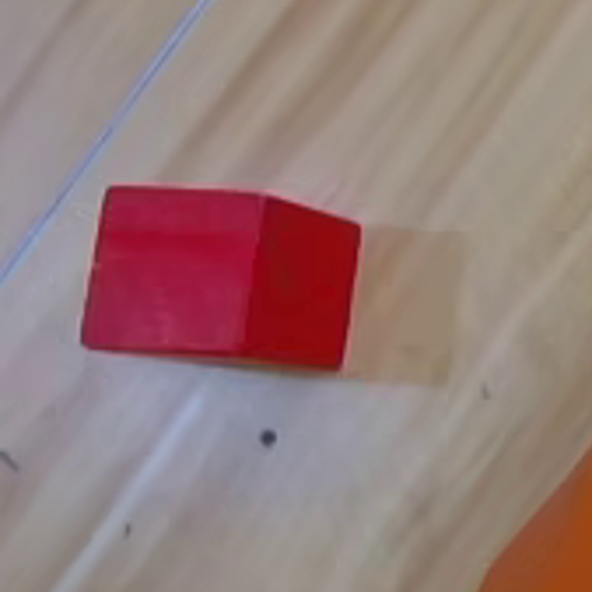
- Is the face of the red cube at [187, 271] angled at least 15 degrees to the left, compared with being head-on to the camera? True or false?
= True.
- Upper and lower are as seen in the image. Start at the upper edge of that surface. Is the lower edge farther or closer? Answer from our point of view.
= Closer.
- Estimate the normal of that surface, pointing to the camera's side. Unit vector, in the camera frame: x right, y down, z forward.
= x=-0.55, y=-0.15, z=-0.82
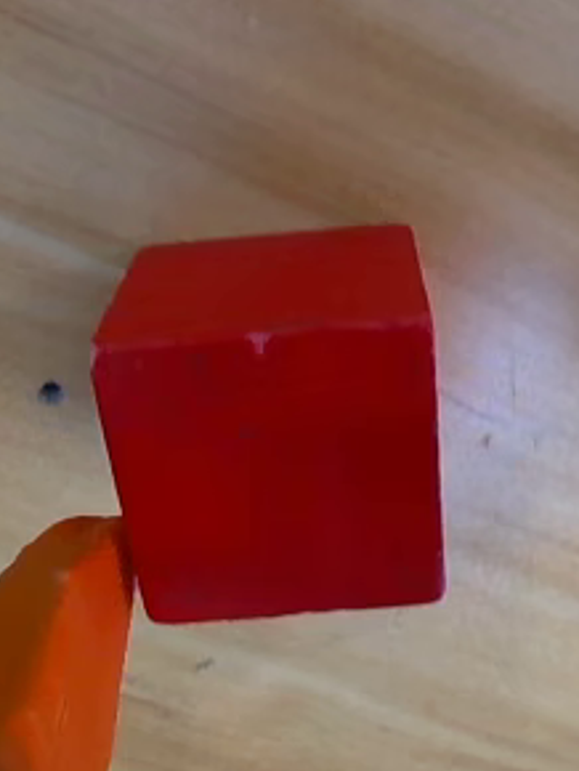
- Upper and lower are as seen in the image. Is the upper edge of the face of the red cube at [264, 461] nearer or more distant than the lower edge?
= Nearer.
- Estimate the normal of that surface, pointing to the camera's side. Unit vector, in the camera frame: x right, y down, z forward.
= x=-0.03, y=0.41, z=-0.91
